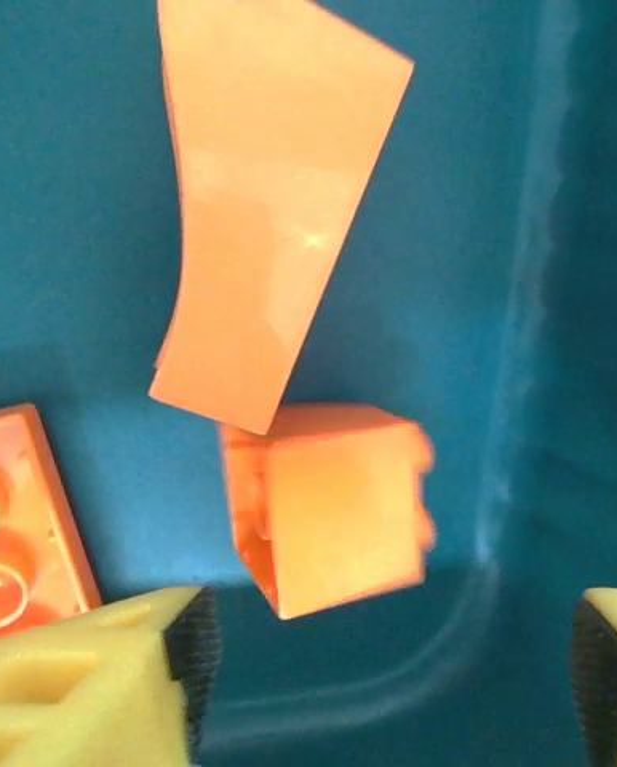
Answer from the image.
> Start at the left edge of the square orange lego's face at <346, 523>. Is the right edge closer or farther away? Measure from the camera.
farther away
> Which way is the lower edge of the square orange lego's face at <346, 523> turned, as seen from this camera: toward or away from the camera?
away
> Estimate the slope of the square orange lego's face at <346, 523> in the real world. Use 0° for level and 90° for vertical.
3°
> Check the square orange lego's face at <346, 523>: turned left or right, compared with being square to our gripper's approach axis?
right
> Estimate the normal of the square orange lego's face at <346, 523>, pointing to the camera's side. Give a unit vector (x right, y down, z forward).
(0.18, 0.16, -0.97)
